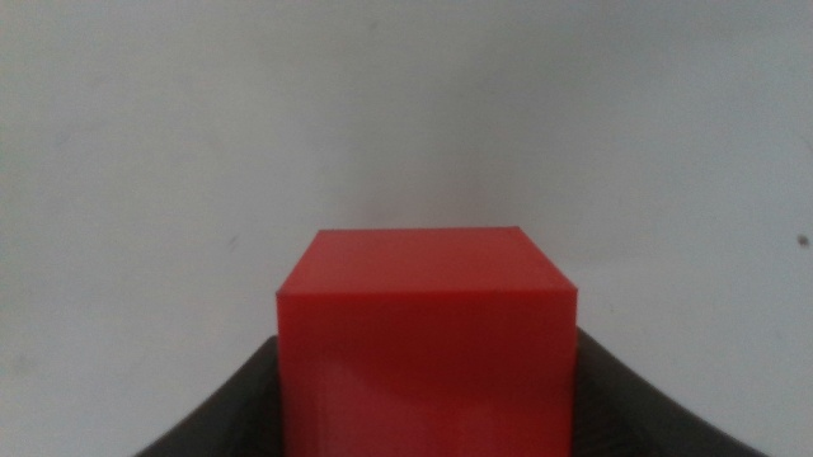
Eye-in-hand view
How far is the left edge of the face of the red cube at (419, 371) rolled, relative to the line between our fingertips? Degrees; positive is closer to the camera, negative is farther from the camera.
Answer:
2
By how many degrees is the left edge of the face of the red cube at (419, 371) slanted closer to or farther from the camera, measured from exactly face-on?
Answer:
Closer by 3°
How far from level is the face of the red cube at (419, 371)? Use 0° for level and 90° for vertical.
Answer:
2°
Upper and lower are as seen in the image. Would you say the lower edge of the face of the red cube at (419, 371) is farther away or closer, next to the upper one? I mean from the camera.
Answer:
Farther away
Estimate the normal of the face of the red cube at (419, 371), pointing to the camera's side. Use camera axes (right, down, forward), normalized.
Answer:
(0.03, 0.12, -0.99)
